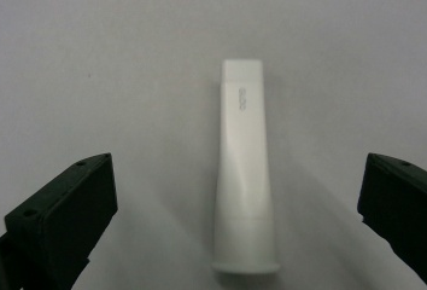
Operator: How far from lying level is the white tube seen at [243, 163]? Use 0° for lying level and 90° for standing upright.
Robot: 2 degrees.
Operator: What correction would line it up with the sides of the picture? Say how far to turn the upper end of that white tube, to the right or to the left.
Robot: 0 degrees.
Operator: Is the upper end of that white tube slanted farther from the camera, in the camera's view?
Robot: Yes.
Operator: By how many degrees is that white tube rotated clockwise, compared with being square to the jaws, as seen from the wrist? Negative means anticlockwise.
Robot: 2
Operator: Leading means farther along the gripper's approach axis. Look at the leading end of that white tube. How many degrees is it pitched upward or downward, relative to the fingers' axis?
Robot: Up by 57 degrees.
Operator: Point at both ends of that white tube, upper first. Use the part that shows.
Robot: [243, 58] and [243, 274]
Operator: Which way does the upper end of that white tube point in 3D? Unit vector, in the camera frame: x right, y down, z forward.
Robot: (0.03, -0.97, 0.26)
